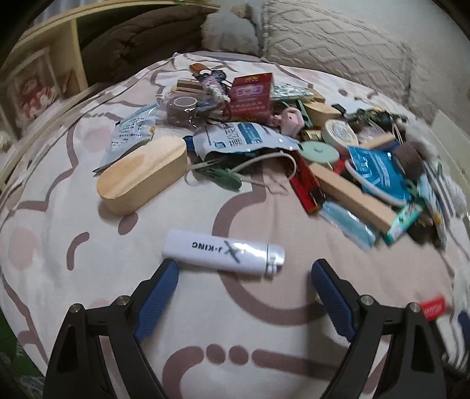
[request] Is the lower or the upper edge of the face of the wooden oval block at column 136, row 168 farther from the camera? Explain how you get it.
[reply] Normal (right, down, forward): (0.15, -0.56, -0.81)
Result: The upper edge.
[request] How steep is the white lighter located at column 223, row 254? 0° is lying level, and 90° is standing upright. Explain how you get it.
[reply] Ends: right column 284, row 261; left column 163, row 243
Axis, left to right (right, down, forward): (0.99, 0.14, -0.05)
Up: (0.04, -0.63, -0.77)
Result: 0°.
